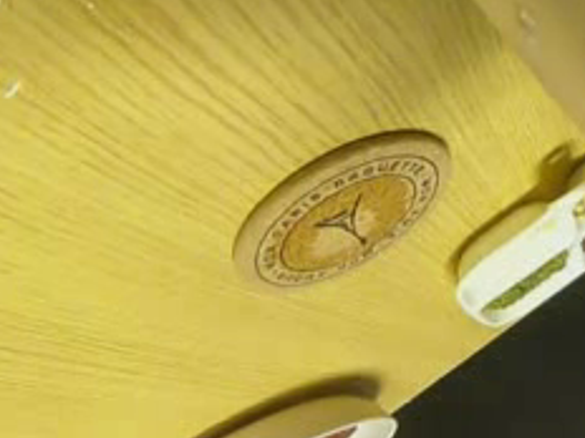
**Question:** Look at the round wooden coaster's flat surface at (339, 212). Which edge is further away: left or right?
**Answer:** the right edge

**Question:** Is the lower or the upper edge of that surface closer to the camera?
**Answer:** the upper edge

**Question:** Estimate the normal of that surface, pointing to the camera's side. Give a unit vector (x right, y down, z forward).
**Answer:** (0.49, 0.69, -0.54)

